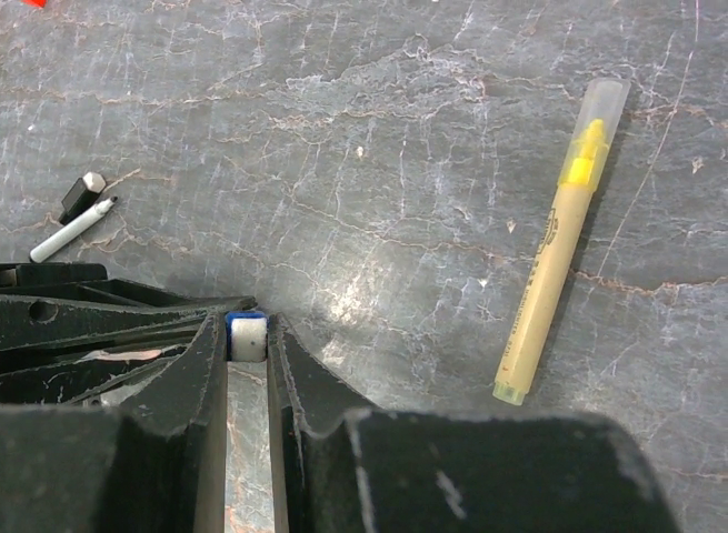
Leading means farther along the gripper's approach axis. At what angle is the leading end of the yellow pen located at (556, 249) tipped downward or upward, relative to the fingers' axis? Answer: up by 41°
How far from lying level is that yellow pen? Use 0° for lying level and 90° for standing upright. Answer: 0°
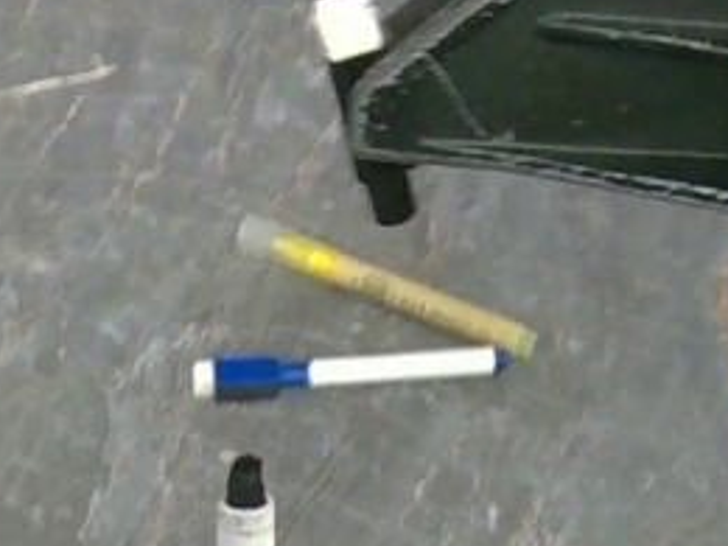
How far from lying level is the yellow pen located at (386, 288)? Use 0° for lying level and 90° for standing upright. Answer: 1°
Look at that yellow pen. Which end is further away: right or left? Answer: left
